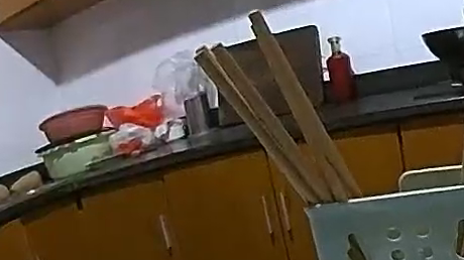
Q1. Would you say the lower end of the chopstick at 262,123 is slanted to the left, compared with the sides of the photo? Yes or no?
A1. No

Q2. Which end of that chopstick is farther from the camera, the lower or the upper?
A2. Lower

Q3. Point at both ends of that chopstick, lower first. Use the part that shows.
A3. 320,203 and 206,43

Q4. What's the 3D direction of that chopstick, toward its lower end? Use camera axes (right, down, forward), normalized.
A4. (0.59, 0.77, 0.23)

